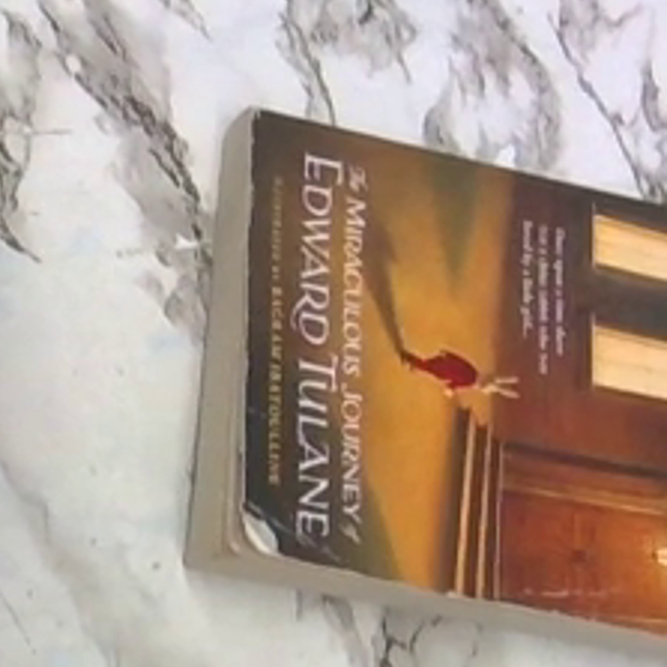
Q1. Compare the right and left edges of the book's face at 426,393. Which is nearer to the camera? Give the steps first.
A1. Normal (right, down, forward): (0.57, -0.35, -0.74)
Result: Left.

